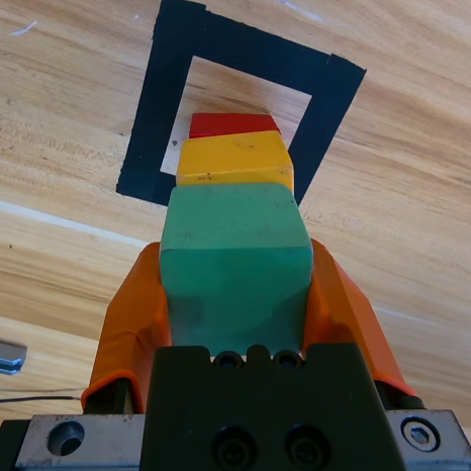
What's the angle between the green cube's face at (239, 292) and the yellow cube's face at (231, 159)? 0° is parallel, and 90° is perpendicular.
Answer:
87°.
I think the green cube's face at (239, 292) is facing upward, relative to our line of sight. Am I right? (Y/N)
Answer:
N
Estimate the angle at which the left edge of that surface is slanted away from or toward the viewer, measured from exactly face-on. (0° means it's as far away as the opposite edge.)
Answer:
Toward the viewer by 3°.
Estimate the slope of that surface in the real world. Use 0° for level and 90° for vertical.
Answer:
2°.
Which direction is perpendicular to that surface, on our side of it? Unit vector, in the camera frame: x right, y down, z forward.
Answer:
[0.04, 0.48, -0.88]
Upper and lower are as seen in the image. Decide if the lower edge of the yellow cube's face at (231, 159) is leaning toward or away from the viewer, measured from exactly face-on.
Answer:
Toward the viewer.
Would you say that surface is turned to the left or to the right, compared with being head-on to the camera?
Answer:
To the left.
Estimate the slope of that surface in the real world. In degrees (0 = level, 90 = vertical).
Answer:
89°.
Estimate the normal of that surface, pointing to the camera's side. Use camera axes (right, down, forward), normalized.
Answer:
[-0.09, -0.84, -0.53]
